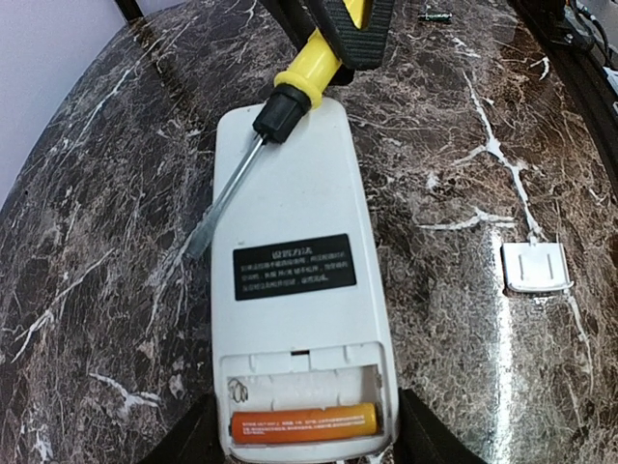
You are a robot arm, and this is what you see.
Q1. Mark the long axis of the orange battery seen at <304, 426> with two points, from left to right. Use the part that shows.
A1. <231, 430> and <377, 417>

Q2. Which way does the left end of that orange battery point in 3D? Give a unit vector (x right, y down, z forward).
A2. x=-0.99, y=0.12, z=0.00

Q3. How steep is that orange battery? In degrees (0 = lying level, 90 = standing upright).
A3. 6°

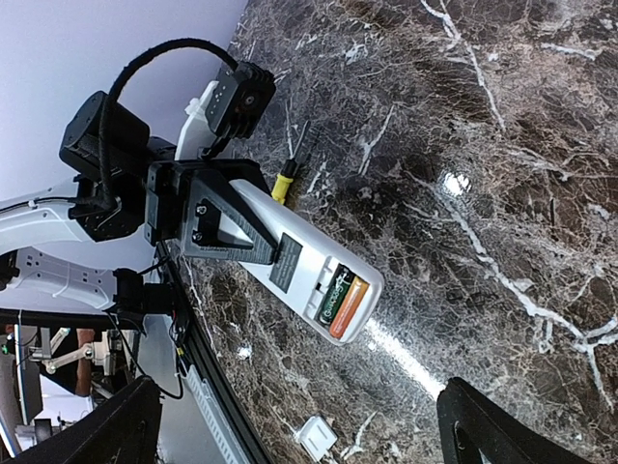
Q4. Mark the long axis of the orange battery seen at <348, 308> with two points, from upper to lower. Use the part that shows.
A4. <362, 279> and <334, 337>

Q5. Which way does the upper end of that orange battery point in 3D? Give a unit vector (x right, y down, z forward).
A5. x=0.31, y=-0.86, z=-0.40

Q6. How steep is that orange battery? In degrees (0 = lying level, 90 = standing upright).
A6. 7°

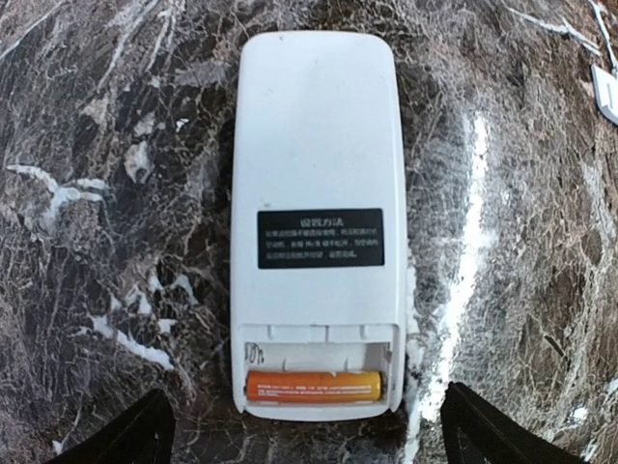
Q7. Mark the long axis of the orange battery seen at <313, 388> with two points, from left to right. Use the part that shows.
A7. <246, 385> and <381, 387>

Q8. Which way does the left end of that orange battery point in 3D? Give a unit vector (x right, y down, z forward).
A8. x=-1.00, y=-0.03, z=-0.02

